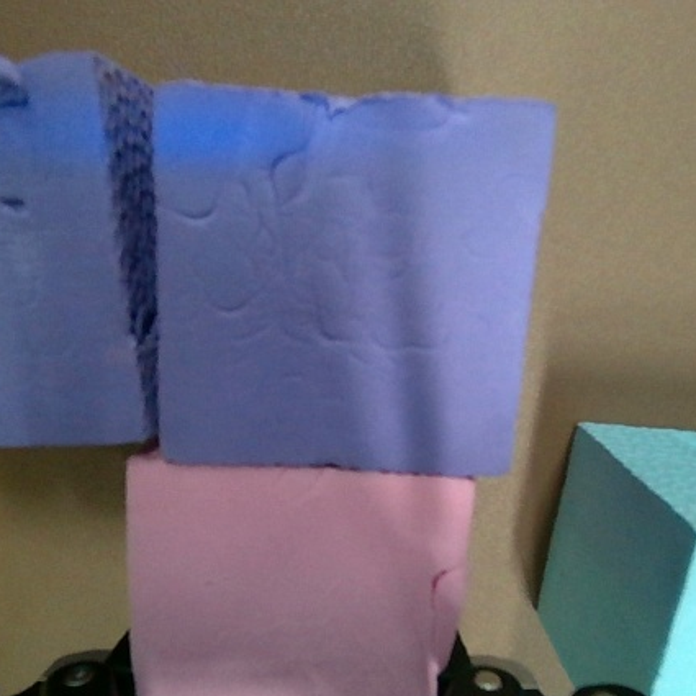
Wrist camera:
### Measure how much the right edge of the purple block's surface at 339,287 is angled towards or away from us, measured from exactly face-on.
1 deg away from us

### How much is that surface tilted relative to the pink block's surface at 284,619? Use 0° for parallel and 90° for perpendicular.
4 deg

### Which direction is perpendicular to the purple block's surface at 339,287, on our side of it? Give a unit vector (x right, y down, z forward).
[0.03, 0.20, -0.98]

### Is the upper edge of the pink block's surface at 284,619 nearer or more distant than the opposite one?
nearer

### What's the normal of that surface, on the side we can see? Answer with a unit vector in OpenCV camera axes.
[0.03, 0.13, -0.99]

